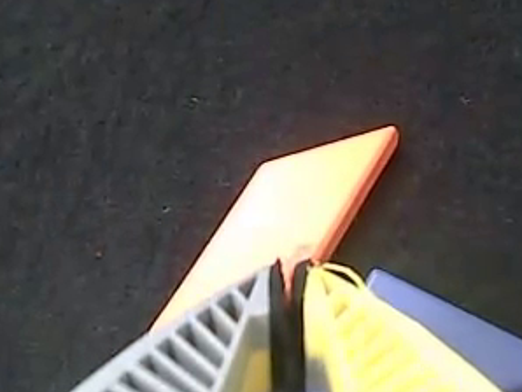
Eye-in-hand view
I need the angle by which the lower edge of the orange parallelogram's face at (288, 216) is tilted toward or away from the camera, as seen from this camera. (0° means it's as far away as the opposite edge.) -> 26 degrees toward the camera
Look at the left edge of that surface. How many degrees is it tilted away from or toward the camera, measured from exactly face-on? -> 15 degrees away from the camera
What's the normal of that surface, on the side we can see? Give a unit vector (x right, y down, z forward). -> [-0.27, -0.44, -0.86]
